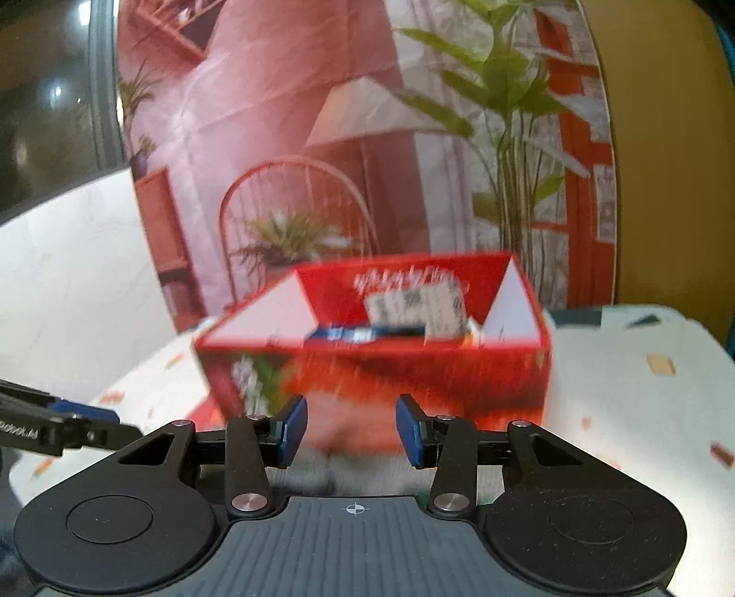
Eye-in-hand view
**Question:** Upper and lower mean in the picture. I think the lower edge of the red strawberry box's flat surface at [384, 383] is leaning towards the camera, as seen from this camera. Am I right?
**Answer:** Nope.

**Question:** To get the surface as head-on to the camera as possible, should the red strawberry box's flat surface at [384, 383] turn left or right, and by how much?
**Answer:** Turn it 18° right.

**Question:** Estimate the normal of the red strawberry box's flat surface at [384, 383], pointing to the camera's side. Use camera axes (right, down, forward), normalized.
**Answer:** (-0.29, 0.36, -0.89)

